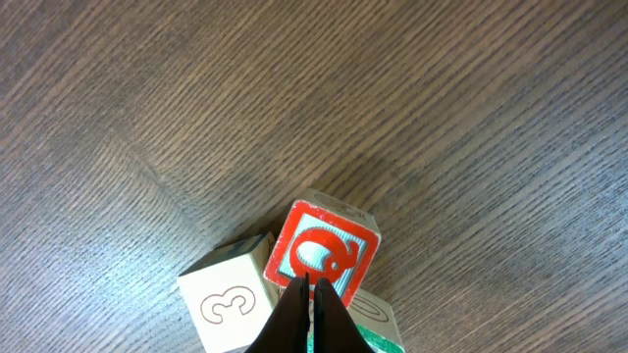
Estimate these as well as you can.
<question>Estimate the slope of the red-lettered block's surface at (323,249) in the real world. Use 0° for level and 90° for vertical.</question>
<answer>2 degrees</answer>
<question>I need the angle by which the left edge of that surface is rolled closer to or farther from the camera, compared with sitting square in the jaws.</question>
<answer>4 degrees farther from the camera</answer>
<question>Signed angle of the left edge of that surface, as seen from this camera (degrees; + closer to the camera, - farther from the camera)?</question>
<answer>-2</answer>
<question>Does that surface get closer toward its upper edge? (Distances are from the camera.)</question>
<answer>Yes</answer>
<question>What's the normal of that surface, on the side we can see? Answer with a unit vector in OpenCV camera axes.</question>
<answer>[-0.06, 0.10, -0.99]</answer>
